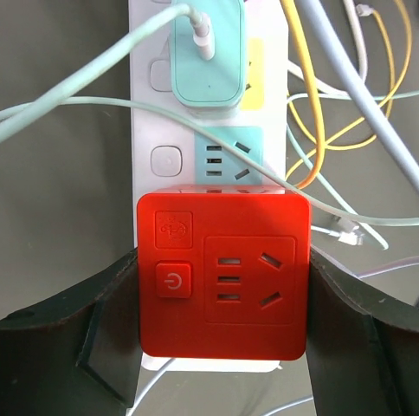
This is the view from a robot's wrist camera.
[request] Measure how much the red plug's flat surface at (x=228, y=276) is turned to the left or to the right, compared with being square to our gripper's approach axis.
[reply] 0 deg
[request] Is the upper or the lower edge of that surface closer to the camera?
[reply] The upper edge
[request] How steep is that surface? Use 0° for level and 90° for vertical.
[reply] 34 deg
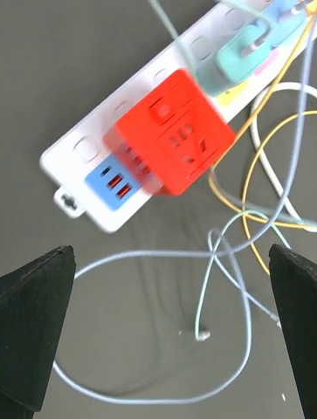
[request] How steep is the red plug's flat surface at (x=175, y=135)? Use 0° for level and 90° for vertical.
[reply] 1 deg
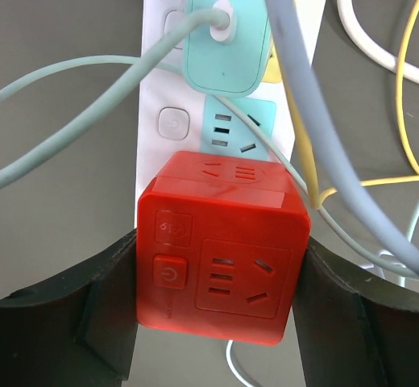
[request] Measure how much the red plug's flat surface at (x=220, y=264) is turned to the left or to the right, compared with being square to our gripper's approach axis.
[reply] 3 deg to the left
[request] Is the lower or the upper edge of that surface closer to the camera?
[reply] The upper edge
